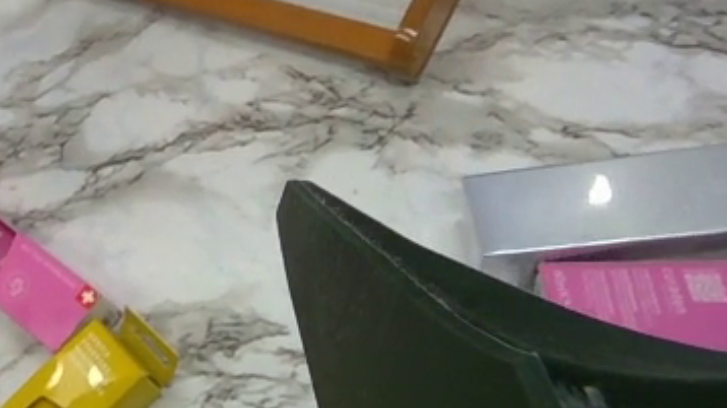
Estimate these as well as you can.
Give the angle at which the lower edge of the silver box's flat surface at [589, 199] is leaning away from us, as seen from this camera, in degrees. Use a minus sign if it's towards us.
-27
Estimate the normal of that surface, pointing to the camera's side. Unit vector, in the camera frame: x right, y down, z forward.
[-0.04, -0.44, -0.90]
